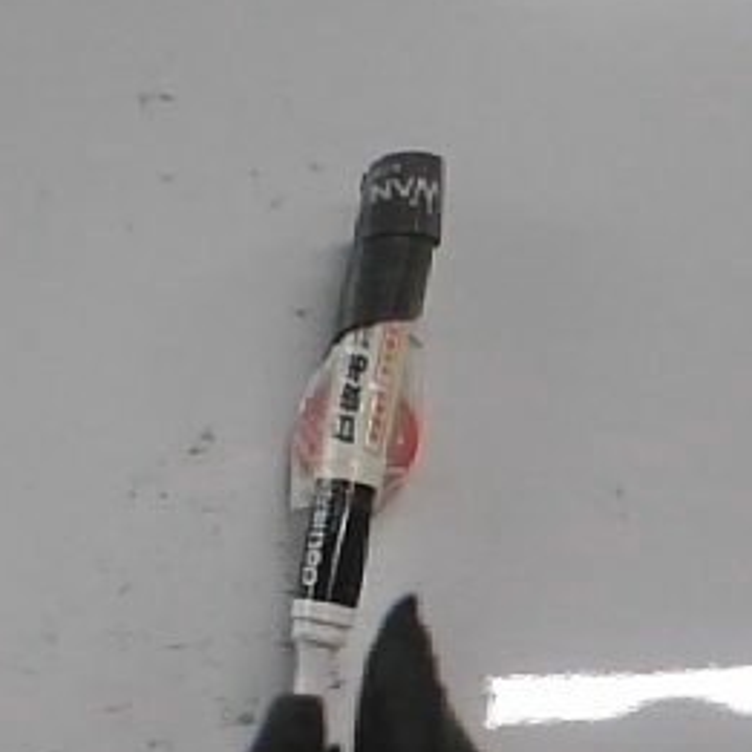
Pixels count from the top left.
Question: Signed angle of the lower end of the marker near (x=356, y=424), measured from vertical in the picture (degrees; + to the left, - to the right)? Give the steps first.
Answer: Ends: lower (x=308, y=694); upper (x=405, y=149)
Result: 10

